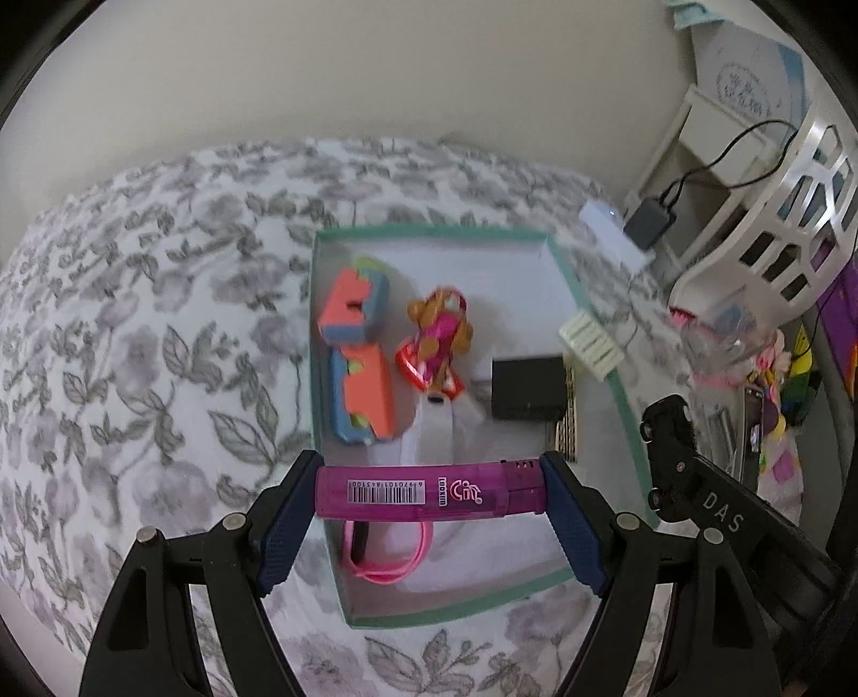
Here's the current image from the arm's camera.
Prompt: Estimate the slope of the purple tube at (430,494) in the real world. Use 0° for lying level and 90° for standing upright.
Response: 6°

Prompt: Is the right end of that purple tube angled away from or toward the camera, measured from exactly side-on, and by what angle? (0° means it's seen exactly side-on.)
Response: 4° away

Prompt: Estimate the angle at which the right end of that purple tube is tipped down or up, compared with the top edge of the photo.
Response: 2° up

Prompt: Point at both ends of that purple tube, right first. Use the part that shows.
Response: (544,485) and (315,493)

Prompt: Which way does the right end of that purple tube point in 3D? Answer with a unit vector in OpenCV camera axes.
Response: x=1.00, y=-0.01, z=0.06

